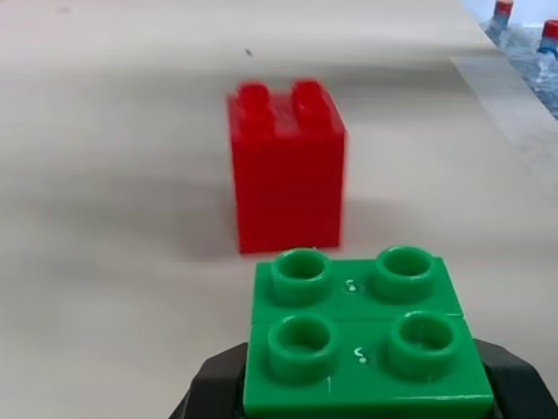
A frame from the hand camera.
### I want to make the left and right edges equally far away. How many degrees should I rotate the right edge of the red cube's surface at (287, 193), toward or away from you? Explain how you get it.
Normal (right, down, forward): x=0.06, y=0.42, z=-0.91
Result: turn it toward me by 4°

